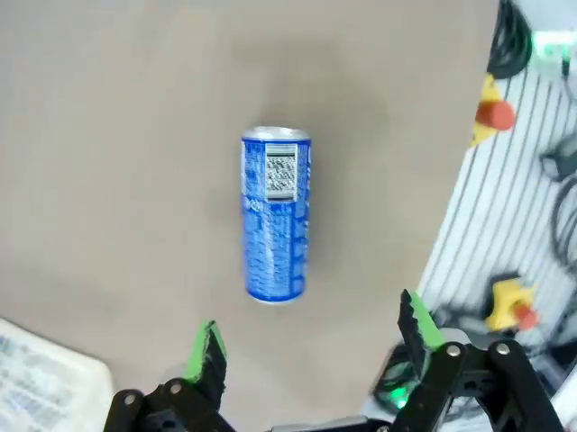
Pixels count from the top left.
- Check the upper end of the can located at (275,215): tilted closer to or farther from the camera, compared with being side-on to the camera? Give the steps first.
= Ends: upper (276,126); lower (275,303)
Axis, lower to upper (right, down, forward): x=0.02, y=-0.95, z=-0.32
Result: closer
